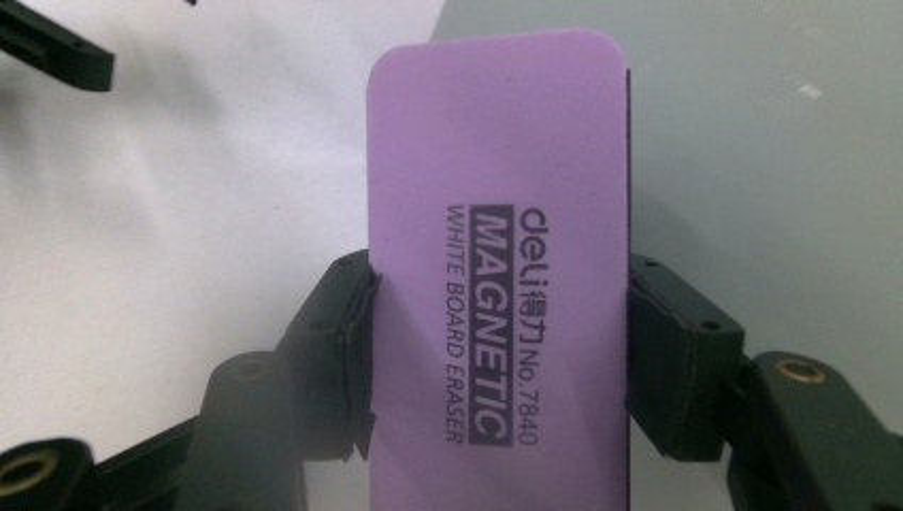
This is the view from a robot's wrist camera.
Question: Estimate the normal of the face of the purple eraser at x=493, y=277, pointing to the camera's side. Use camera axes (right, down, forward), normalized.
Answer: [-0.16, -0.06, -0.99]

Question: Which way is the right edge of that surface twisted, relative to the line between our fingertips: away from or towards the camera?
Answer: towards

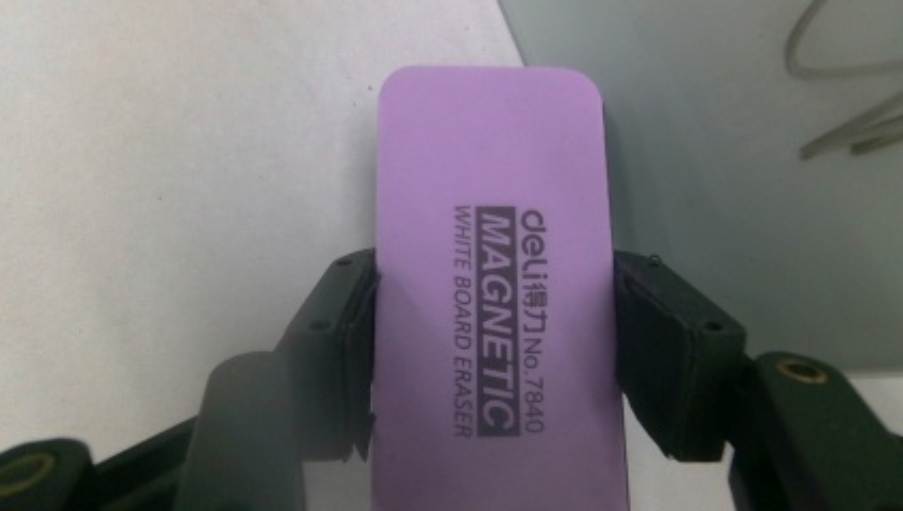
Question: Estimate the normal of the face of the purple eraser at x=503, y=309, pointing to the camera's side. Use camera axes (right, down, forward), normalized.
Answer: [0.03, -0.15, -0.99]

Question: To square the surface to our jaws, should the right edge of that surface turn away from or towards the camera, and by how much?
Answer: turn it towards the camera by 1 degree

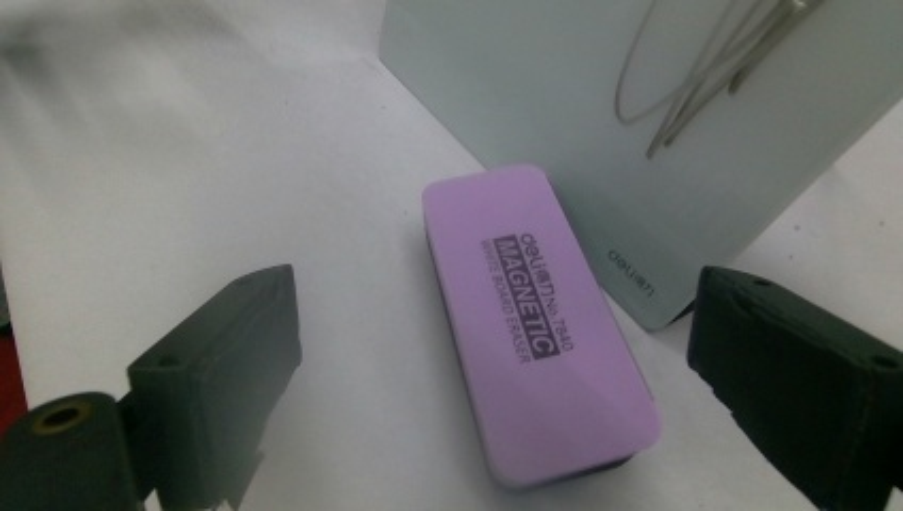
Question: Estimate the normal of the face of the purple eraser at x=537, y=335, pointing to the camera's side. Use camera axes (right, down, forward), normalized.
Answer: [-0.04, -0.54, -0.84]

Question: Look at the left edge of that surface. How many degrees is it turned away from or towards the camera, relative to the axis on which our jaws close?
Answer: away by 3 degrees

